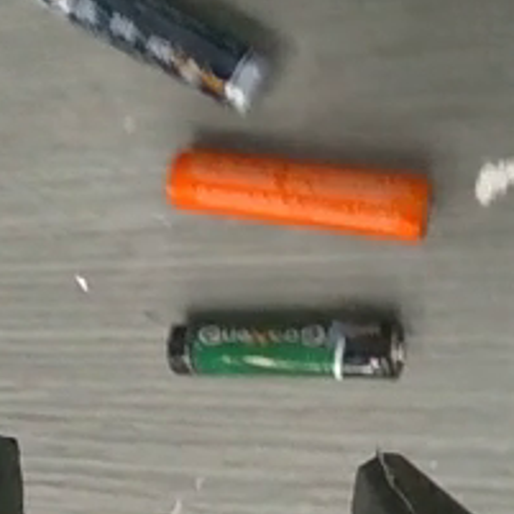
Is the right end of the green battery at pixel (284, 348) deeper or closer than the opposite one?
closer

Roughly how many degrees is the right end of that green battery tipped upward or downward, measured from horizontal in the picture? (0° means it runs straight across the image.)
1 degree down

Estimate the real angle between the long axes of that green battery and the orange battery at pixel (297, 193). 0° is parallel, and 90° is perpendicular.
10 degrees

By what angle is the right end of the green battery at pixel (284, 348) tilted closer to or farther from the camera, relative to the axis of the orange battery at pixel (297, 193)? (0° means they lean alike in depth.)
6 degrees closer

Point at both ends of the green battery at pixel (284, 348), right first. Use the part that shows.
(402, 349) and (167, 347)

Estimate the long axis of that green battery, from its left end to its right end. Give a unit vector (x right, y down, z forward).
(0.93, -0.02, -0.38)

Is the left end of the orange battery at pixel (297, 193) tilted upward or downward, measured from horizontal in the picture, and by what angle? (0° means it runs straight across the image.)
7 degrees up

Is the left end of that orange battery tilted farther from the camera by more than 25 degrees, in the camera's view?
no

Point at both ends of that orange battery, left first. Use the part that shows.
(167, 178) and (429, 208)

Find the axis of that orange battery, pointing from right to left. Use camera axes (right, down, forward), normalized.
(-0.95, -0.13, 0.29)

